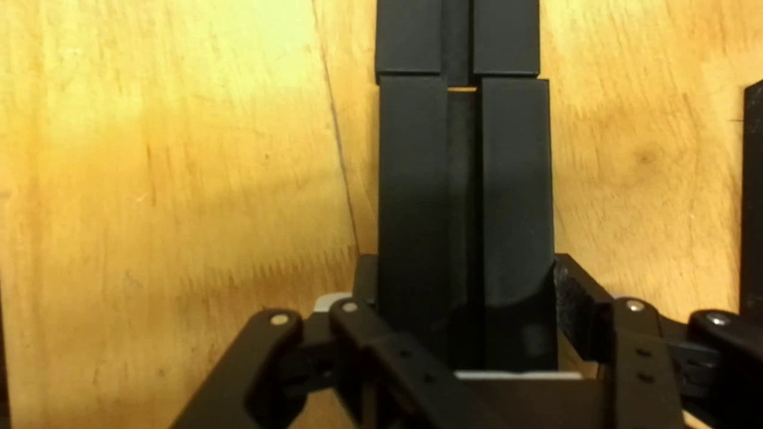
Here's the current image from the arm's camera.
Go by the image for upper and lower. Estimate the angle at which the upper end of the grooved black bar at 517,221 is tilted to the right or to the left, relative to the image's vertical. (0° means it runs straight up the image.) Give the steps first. Ends: upper 510,75; lower 524,371
Result: 3° to the left.
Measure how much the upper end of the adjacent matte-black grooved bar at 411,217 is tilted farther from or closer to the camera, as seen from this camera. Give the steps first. Ends: upper 407,74; lower 415,360
Axis, lower to upper (right, down, forward): [-0.02, -0.99, 0.13]
Result: 8° farther from the camera.
